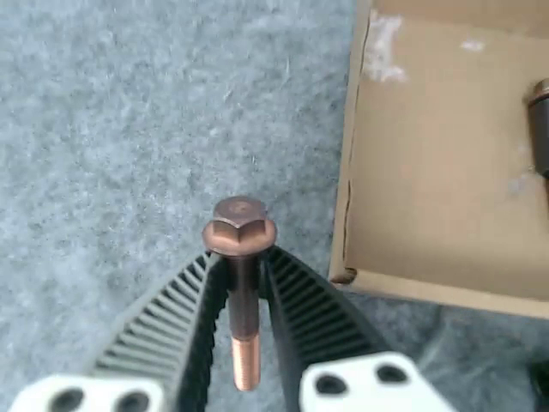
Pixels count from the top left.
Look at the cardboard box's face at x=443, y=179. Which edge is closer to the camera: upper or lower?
lower

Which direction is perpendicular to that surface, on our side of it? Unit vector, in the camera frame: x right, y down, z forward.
x=0.04, y=-0.28, z=-0.96

